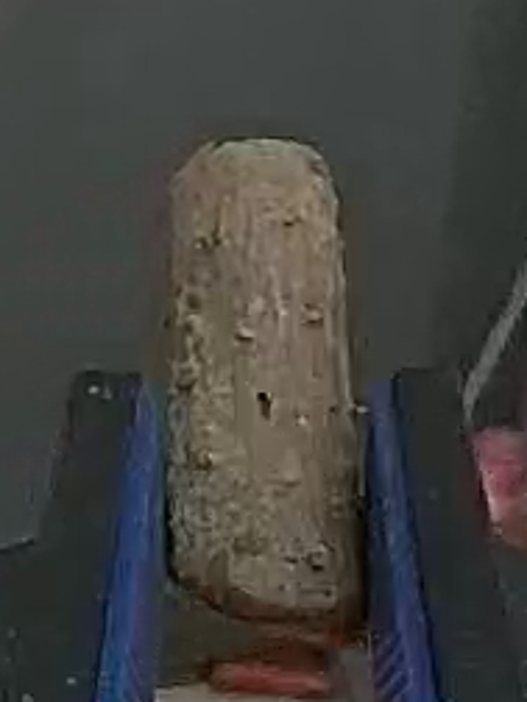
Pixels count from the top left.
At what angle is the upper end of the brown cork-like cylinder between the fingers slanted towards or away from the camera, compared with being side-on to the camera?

Away by 28 degrees.

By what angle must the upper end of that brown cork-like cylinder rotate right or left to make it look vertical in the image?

Turn it right by 2 degrees.

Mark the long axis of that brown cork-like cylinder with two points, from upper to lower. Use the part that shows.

254,138 and 270,637

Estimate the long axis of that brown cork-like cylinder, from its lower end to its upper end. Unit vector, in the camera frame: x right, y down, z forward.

[-0.03, -0.88, 0.48]

